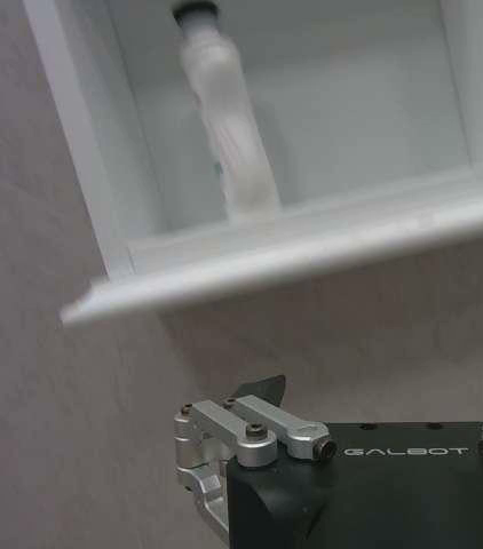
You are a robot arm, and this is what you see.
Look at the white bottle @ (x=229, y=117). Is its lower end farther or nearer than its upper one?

nearer

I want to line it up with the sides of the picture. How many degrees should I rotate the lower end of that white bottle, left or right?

turn it left by 16°

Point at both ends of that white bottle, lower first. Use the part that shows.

(x=256, y=216) and (x=196, y=1)

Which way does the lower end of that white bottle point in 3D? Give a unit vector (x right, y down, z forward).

x=0.26, y=0.96, z=-0.13

